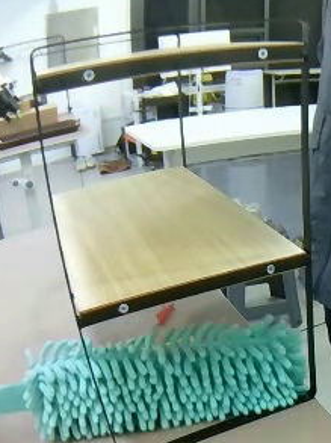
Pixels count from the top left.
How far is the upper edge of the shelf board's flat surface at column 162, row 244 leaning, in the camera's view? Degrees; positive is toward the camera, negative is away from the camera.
-69
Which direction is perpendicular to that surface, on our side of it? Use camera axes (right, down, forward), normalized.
x=-0.13, y=-0.94, z=-0.32
